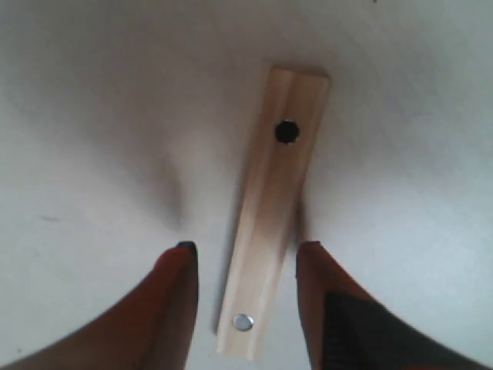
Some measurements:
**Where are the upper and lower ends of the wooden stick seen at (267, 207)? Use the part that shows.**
(298, 69) and (234, 357)

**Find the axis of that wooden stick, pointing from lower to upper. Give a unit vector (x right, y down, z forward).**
(0.18, -0.91, -0.37)

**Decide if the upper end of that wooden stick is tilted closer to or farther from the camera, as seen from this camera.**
Closer

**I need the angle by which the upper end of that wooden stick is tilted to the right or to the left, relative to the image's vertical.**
12° right

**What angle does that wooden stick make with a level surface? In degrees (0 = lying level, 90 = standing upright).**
2°

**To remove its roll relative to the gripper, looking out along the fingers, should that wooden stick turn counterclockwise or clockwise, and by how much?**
Turn it 10° CCW

